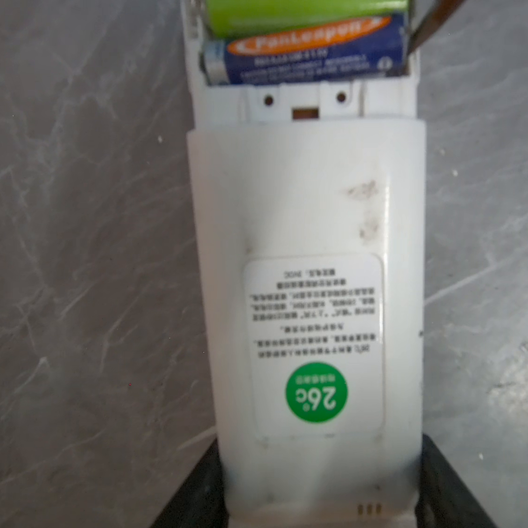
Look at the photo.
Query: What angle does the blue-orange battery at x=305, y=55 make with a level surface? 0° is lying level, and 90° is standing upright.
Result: 10 deg
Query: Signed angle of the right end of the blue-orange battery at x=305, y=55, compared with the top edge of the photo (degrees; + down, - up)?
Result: -7
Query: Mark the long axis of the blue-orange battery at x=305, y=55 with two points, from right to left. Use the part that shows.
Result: x=406, y=42 and x=204, y=68
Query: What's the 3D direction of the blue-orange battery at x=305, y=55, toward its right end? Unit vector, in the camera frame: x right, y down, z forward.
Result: x=0.96, y=-0.08, z=-0.25
